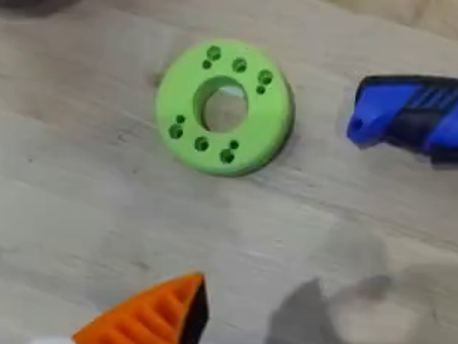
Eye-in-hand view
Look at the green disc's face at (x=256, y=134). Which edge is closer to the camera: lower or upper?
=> Lower
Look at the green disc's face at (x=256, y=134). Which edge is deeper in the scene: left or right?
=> Left
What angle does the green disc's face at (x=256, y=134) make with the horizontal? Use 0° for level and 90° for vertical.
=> 0 degrees
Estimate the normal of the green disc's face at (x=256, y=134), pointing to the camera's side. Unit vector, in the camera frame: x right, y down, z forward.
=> [-0.25, -0.19, -0.95]
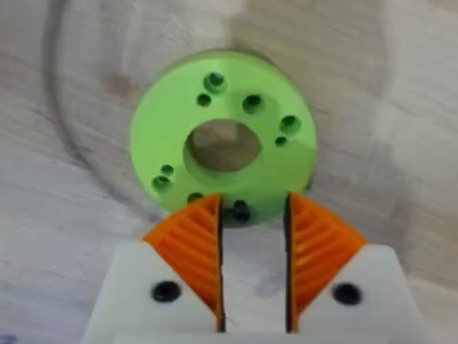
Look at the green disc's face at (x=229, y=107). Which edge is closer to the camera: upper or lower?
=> Upper
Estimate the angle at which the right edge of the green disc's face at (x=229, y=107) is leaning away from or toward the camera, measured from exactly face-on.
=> Toward by 2 degrees
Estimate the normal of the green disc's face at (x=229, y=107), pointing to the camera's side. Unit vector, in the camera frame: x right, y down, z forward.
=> [-0.04, 0.47, -0.88]
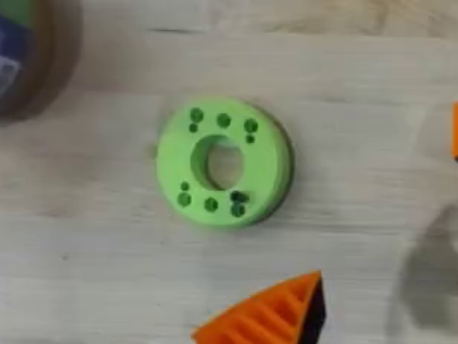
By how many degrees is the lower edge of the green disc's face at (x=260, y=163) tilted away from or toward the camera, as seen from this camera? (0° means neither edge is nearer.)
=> Toward by 5 degrees
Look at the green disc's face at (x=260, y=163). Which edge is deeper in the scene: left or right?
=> Left
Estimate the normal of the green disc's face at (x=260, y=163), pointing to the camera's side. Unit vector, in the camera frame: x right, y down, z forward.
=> [-0.44, -0.06, -0.90]
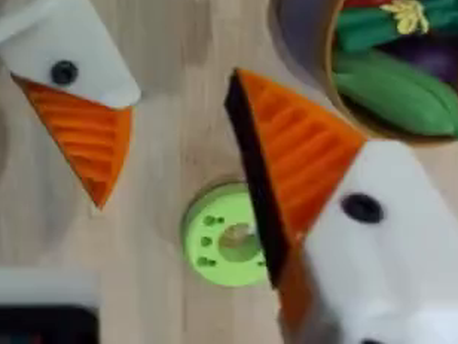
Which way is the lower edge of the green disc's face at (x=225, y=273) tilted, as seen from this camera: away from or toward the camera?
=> Away
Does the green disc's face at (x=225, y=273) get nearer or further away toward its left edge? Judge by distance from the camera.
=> Nearer
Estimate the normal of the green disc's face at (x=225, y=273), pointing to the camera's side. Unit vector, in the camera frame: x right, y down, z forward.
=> [0.29, 0.48, -0.83]
